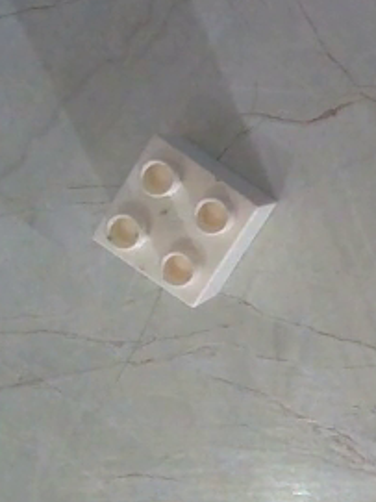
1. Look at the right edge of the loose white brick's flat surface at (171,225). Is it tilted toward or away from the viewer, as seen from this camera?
Toward
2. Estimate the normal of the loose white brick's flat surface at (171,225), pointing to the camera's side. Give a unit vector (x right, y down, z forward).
[-0.35, 0.11, -0.93]
